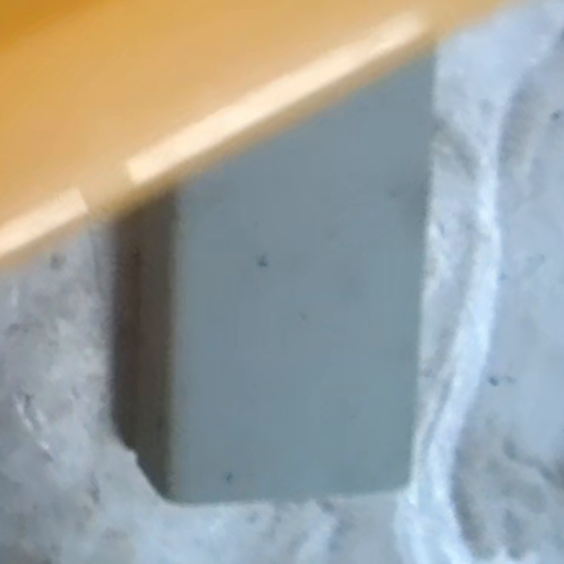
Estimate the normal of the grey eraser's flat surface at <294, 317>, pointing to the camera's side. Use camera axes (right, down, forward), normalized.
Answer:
x=0.45, y=0.26, z=-0.85
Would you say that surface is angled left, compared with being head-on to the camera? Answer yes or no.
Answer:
no
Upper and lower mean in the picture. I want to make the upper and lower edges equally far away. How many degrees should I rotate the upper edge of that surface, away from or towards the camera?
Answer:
turn it away from the camera by 19 deg
